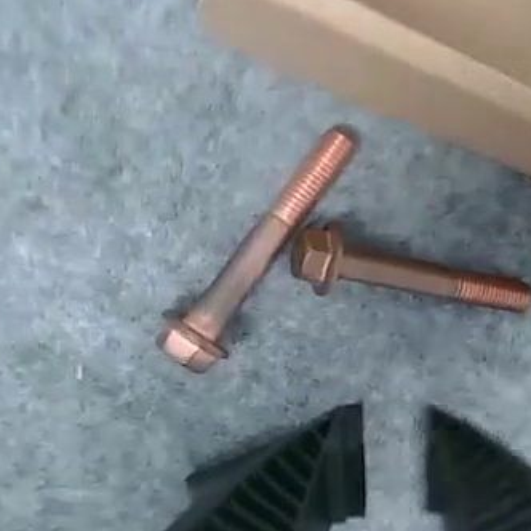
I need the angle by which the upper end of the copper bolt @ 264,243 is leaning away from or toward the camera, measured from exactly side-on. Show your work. Ends: upper 350,127; lower 176,361
Axis, lower to upper (right, down, forward): [0.59, -0.81, 0.05]
Result: 5° away
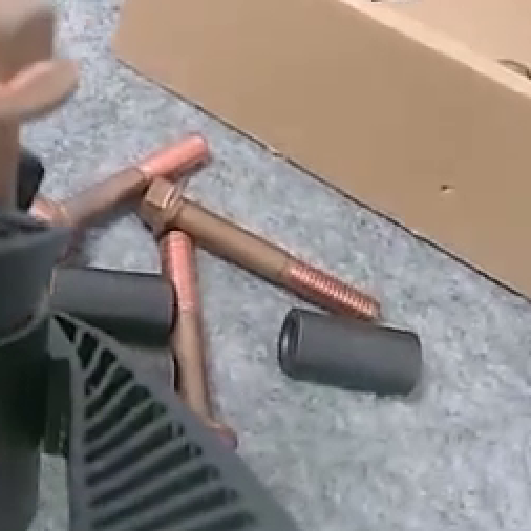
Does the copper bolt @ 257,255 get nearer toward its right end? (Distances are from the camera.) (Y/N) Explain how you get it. Ends: right 378,318; left 144,196
Axis, left to right (right, down, forward): [0.87, 0.46, 0.16]
Result: N
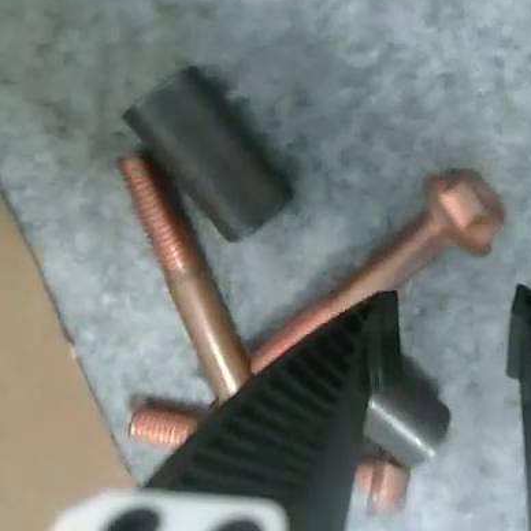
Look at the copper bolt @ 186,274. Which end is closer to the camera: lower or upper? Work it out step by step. Ends: lower 237,392; upper 133,154
Axis, upper to lower (right, down, forward): [0.35, 0.89, 0.28]
Result: Upper
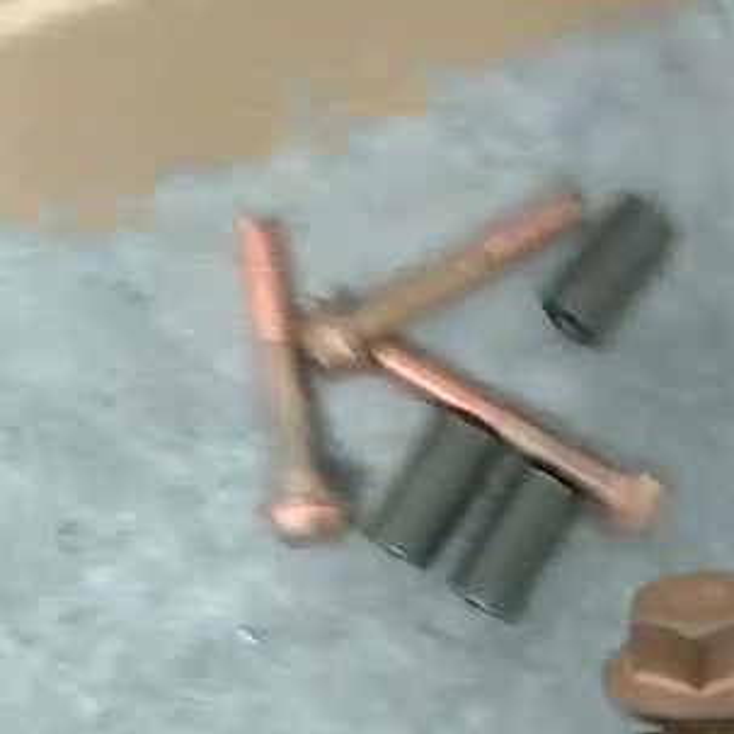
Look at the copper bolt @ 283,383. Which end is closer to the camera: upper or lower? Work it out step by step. Ends: lower 310,541; upper 254,214
Axis, upper to lower (right, down, forward): [0.13, 0.92, -0.37]
Result: Lower
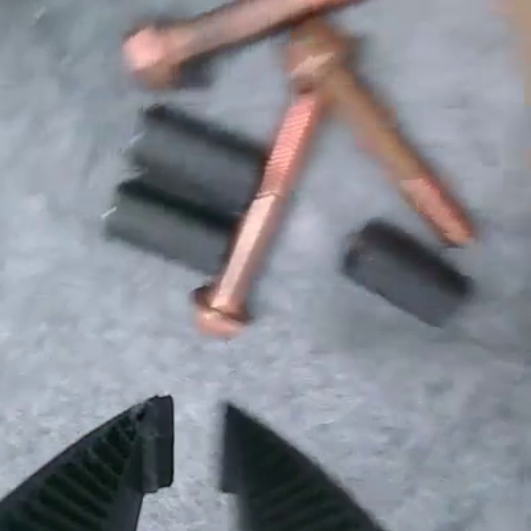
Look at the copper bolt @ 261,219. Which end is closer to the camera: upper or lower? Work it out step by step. Ends: lower 212,335; upper 314,93
Axis, upper to lower (right, down, forward): [-0.38, 0.89, 0.24]
Result: Upper
